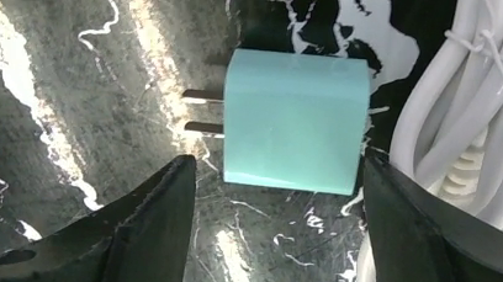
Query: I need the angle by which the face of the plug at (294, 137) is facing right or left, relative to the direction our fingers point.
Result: left by 8 degrees
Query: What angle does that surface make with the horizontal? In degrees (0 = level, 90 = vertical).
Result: 5 degrees
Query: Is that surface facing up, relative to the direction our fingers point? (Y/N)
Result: Y
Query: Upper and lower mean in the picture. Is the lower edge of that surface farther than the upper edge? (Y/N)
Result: Y
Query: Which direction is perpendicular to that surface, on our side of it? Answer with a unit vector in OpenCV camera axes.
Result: x=-0.18, y=0.50, z=-0.85
